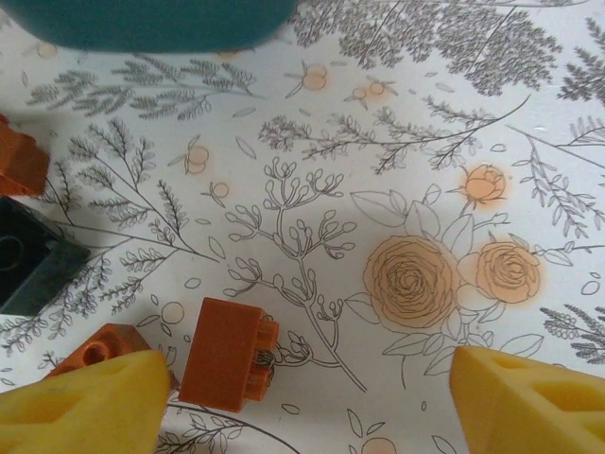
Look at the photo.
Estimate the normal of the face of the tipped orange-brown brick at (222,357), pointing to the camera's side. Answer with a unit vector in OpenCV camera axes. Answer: [0.01, -0.28, -0.96]
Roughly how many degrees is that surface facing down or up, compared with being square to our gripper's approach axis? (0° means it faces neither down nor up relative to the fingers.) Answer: Up by 41 degrees
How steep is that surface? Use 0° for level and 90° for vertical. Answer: 0 degrees
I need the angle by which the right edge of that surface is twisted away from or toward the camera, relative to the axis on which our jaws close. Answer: Away by 1 degree
